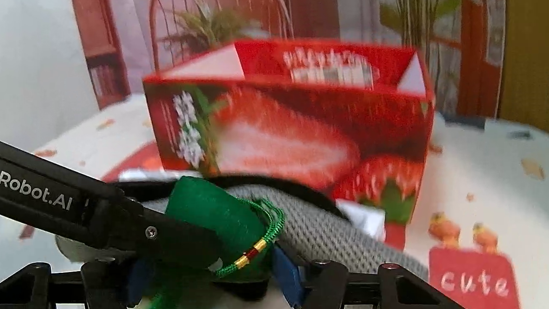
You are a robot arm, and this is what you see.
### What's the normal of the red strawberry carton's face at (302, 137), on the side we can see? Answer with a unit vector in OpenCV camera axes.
x=-0.39, y=0.47, z=-0.79

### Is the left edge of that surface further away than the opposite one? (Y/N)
Y

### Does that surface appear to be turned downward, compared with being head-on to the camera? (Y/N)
Y

